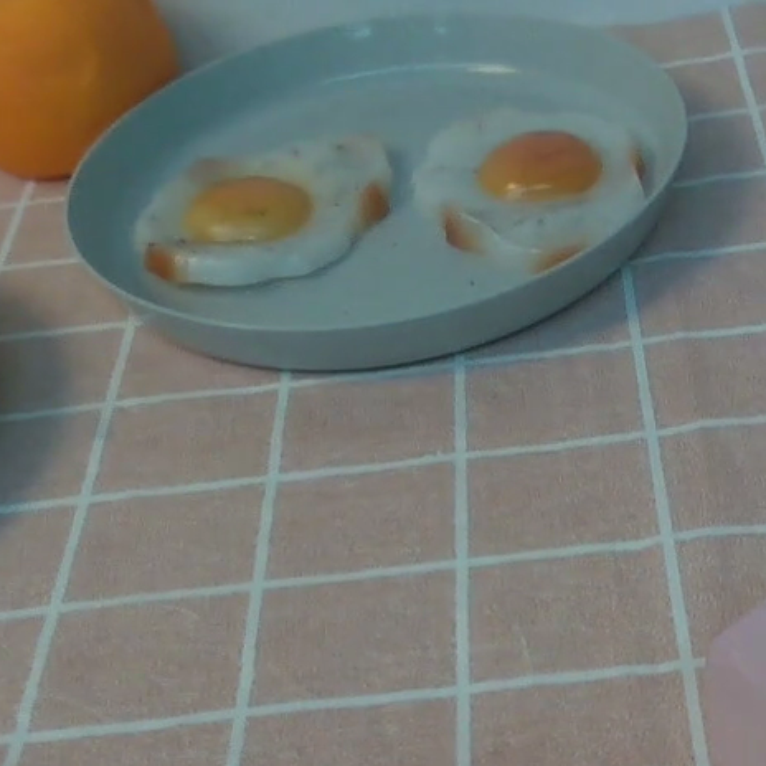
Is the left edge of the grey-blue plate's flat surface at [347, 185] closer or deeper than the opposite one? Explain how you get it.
Normal (right, down, forward): [-0.16, -0.77, -0.62]
Result: deeper
